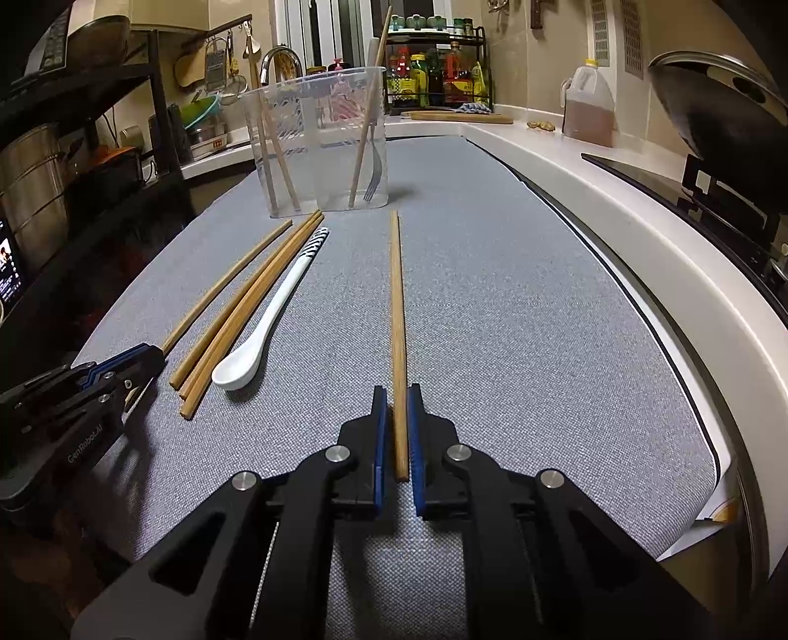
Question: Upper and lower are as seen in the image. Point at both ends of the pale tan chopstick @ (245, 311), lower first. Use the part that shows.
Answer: (181, 416) and (321, 214)

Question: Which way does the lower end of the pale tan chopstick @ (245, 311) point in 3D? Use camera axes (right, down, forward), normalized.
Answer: (-0.13, 0.66, -0.74)

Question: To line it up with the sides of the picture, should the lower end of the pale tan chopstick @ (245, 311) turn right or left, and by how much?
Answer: Turn it right by 35 degrees.

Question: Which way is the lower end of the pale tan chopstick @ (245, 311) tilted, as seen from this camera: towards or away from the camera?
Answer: Towards the camera.

